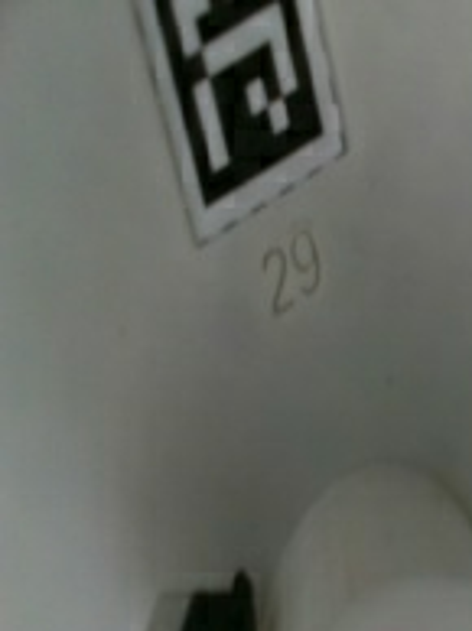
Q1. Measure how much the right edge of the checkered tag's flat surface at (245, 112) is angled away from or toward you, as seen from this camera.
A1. 4 degrees toward

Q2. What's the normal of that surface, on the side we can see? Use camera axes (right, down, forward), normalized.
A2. (-0.09, 0.13, -0.99)

